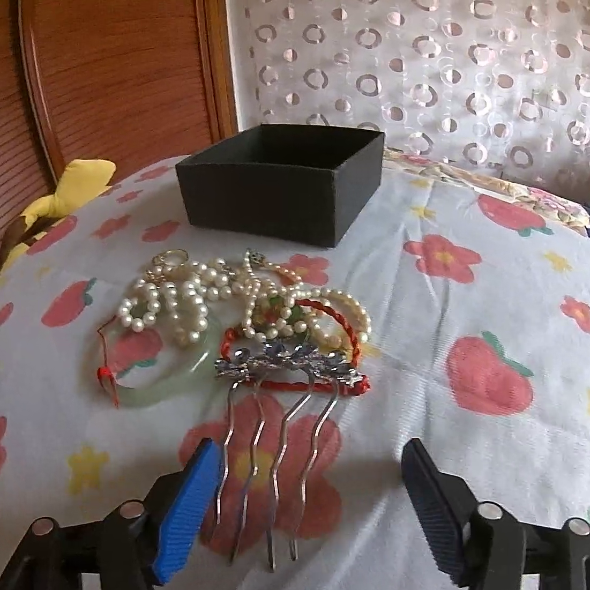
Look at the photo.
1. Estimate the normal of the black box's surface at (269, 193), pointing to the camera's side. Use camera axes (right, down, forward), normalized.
(-0.43, 0.62, -0.66)
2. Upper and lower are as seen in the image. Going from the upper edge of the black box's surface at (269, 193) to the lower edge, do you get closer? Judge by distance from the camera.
No
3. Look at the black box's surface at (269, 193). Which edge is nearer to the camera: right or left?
The right edge
